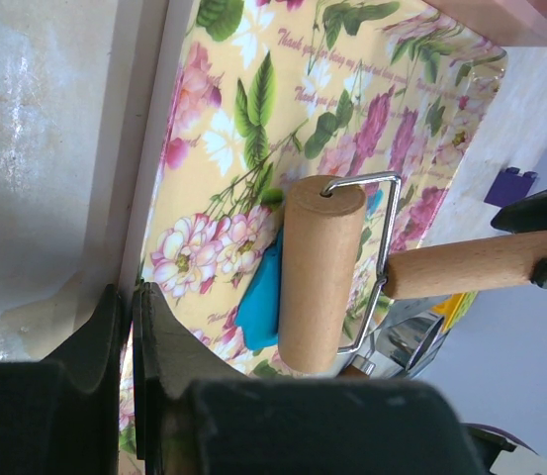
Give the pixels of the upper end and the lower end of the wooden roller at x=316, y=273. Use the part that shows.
x=329, y=176 and x=303, y=371
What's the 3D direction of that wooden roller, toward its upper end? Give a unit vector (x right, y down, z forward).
[0.04, -0.82, -0.58]
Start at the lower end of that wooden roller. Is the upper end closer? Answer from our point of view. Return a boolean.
True
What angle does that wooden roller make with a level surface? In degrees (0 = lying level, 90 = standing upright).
2°
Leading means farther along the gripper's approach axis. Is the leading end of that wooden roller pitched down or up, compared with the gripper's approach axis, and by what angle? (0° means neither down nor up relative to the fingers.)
Up by 75°
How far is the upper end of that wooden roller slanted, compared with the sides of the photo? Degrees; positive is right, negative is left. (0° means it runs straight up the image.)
8
